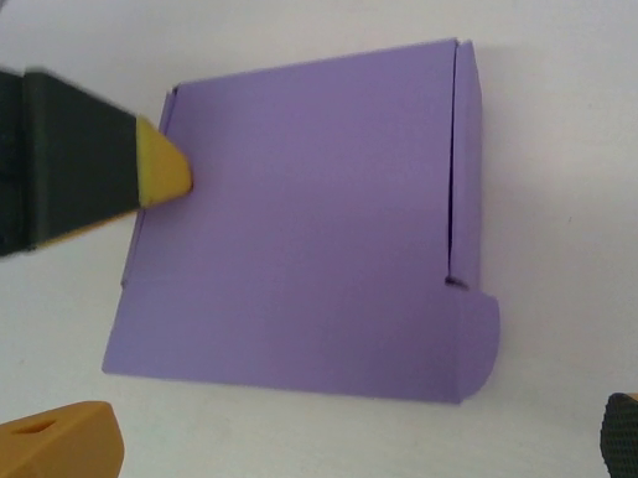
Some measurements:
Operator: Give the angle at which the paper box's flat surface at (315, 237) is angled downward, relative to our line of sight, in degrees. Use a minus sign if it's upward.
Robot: -18
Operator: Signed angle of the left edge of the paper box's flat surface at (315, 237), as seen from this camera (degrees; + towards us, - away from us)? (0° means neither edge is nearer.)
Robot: -24
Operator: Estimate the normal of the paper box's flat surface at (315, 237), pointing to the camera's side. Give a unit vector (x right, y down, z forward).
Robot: x=-0.39, y=-0.27, z=-0.88
